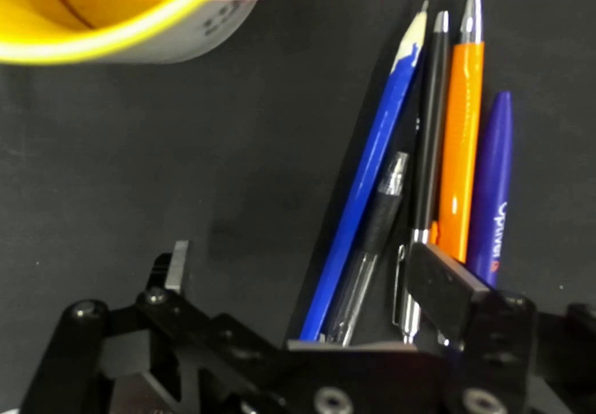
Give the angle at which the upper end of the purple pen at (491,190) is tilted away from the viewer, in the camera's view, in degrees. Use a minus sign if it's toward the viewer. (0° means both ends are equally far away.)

-11

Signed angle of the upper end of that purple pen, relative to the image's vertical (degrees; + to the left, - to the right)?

-5

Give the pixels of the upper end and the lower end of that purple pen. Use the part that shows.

(500,92) and (482,284)

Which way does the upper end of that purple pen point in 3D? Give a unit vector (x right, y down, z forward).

x=-0.02, y=-0.97, z=-0.23

